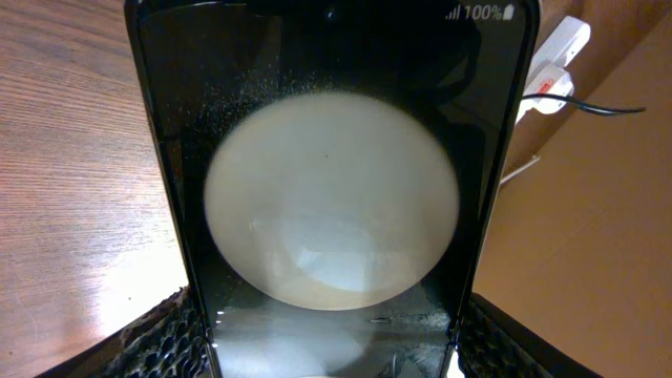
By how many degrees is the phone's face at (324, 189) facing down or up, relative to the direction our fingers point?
up by 3°
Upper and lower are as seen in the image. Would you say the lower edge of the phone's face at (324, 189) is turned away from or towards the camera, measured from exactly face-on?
away
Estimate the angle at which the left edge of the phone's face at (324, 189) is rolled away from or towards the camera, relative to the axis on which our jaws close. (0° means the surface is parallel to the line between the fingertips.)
towards by 2°
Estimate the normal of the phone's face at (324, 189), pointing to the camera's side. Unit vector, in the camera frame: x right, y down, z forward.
x=0.02, y=0.38, z=-0.92
